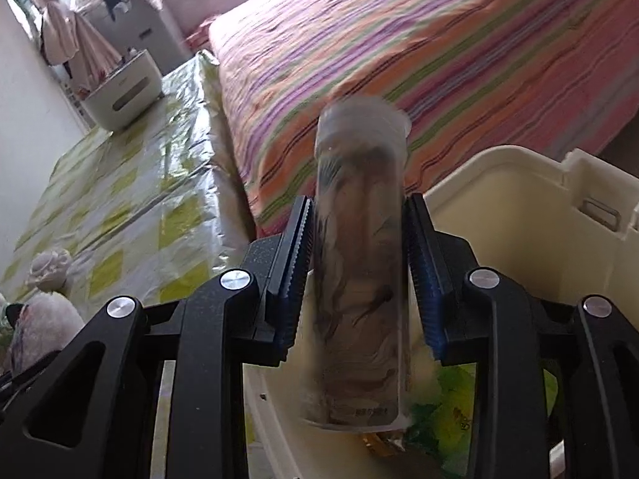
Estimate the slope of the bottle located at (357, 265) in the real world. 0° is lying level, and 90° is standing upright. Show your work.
Ends: upper (358, 94); lower (356, 431)
Axis, lower to upper (right, down, forward): (0.04, -0.97, 0.25)
Up: (-0.46, -0.59, -0.66)
Result: 22 deg.
